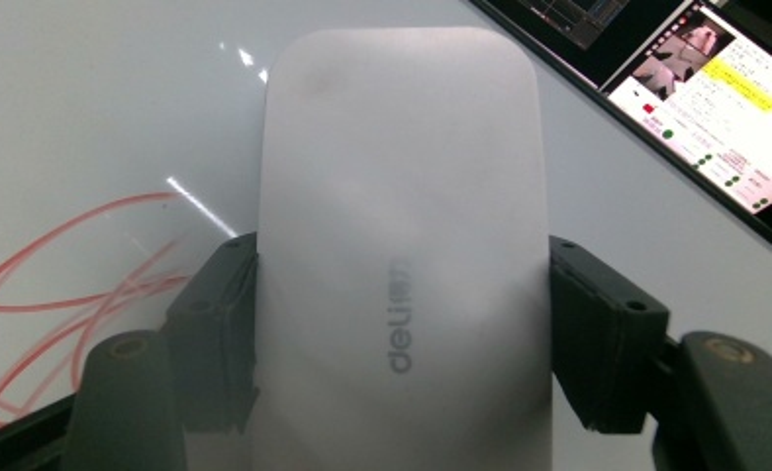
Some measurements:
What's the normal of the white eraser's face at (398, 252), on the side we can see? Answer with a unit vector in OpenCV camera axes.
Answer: [0.04, -0.15, -0.99]
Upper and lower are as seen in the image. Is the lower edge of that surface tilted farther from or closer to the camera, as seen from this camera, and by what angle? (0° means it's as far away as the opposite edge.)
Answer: 7 degrees closer
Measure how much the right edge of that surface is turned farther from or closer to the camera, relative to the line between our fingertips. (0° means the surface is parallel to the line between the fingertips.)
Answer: 2 degrees closer
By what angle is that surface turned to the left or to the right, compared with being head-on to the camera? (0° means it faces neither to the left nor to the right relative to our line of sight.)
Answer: 4 degrees right
